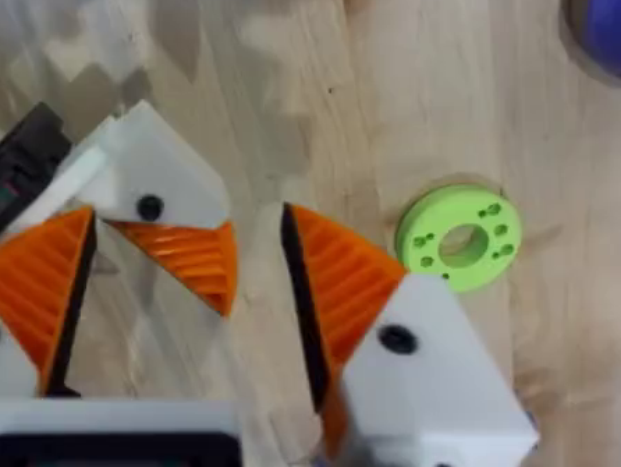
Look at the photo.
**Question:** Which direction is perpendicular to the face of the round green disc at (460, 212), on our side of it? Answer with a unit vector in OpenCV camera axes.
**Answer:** (0.23, 0.44, -0.87)

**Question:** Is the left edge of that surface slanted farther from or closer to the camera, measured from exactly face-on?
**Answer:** closer

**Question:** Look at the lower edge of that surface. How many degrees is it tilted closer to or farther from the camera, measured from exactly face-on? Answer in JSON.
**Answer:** {"direction": "farther", "degrees": 27}

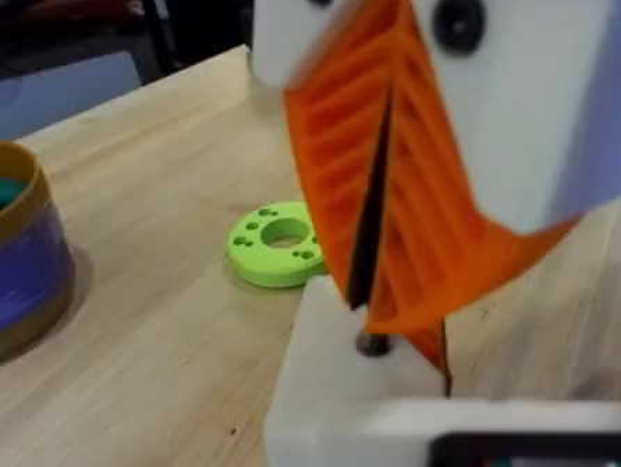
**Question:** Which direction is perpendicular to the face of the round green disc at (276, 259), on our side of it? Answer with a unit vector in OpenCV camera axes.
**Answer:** (-0.12, -0.76, -0.63)

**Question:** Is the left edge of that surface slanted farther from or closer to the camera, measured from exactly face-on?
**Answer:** farther

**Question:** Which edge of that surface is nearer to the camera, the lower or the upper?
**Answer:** the lower edge

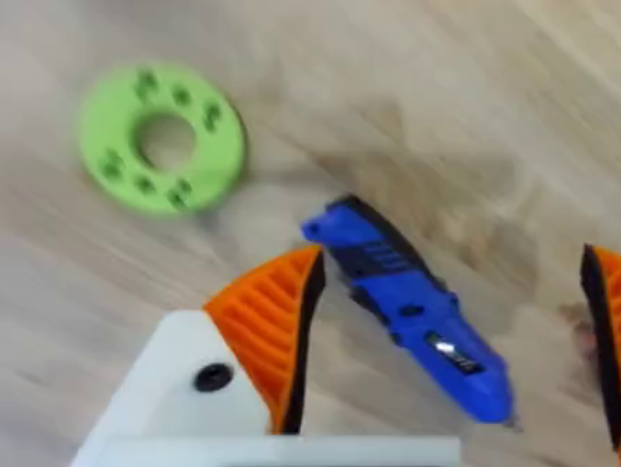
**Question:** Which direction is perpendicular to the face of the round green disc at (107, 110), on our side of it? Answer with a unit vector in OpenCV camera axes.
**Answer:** (0.02, 0.12, -0.99)

